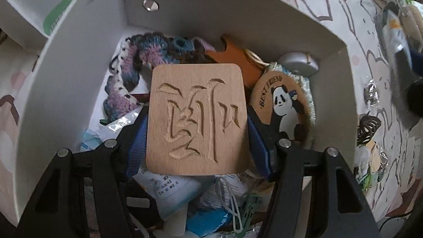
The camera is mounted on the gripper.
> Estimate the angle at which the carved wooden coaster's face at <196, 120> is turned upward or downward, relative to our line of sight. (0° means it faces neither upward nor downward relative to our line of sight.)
up by 9°
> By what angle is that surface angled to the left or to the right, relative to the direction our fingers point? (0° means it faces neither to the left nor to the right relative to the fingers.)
left by 2°
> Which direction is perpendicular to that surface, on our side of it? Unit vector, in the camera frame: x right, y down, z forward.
[0.07, -0.17, -0.98]
